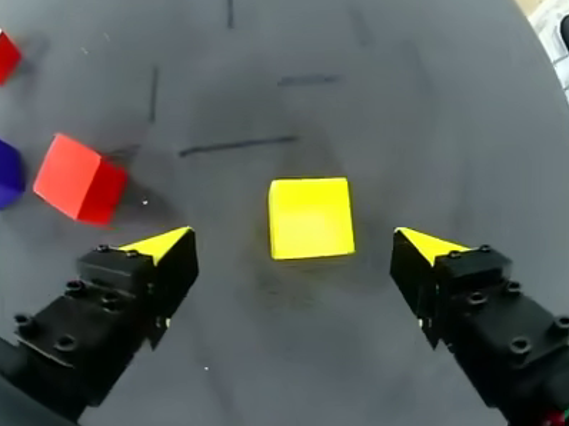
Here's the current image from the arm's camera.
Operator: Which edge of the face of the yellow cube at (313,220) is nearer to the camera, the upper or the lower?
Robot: lower
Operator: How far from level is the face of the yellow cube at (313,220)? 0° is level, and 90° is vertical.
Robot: 4 degrees
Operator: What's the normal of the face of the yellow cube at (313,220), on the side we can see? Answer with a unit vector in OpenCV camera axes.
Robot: x=0.06, y=-0.19, z=-0.98
